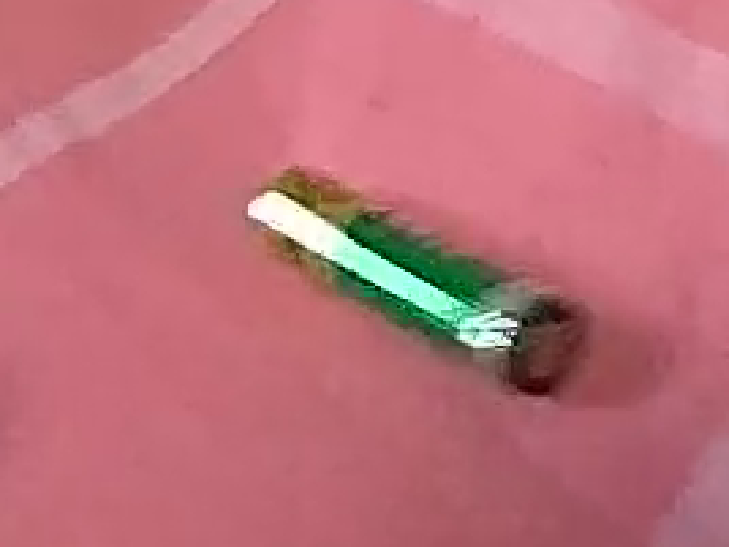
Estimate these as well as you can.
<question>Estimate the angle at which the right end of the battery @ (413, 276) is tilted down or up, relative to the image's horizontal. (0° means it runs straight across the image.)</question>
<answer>down by 29°</answer>
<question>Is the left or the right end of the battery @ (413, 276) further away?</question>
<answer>the left end</answer>
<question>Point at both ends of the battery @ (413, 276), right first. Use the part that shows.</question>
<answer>(572, 363) and (256, 188)</answer>
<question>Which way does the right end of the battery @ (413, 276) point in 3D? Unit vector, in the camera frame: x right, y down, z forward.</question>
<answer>(0.61, 0.33, -0.72)</answer>
